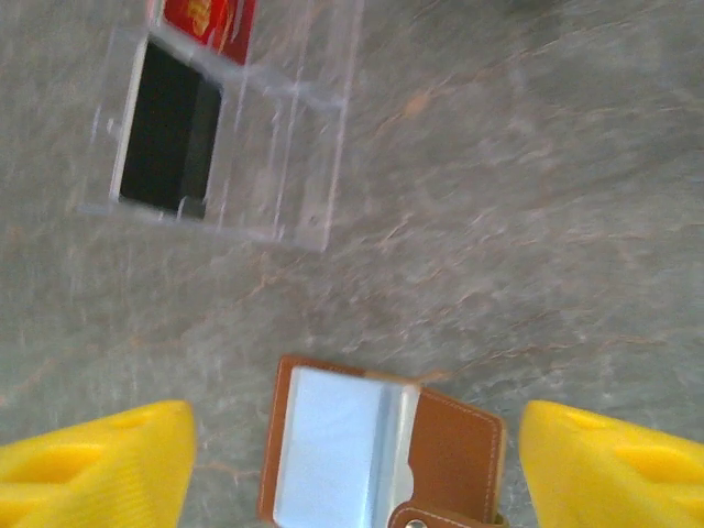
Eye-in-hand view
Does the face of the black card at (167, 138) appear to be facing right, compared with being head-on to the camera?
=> yes
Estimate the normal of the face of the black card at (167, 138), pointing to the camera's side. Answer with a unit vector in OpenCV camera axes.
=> (0.83, 0.09, -0.56)
